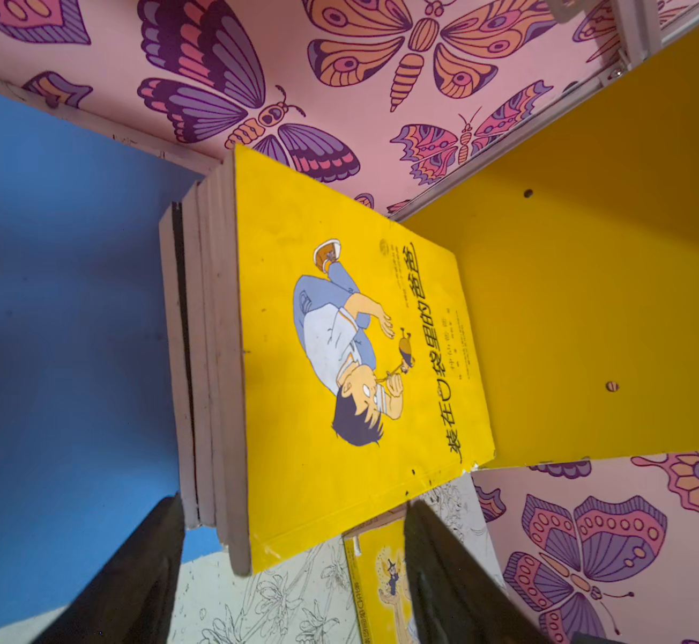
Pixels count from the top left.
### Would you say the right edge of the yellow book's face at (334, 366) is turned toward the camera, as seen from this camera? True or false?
false

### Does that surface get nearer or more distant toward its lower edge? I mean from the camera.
nearer

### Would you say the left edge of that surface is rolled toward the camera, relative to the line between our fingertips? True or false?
true

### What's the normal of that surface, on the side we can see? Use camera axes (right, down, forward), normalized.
(0.78, -0.20, -0.60)

